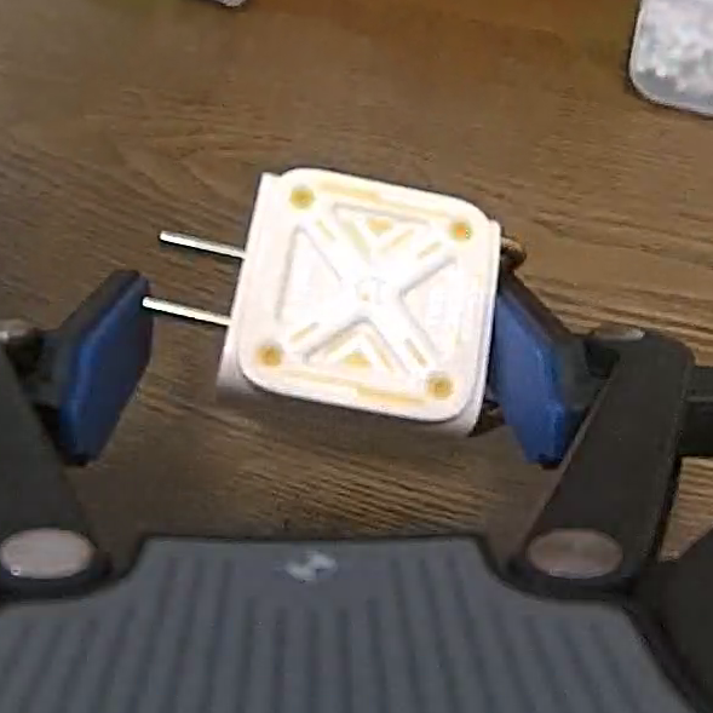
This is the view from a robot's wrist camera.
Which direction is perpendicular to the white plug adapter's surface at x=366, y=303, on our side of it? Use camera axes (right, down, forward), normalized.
x=0.04, y=-0.27, z=-0.96
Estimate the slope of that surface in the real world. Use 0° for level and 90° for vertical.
24°
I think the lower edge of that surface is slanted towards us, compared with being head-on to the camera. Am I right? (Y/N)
Y
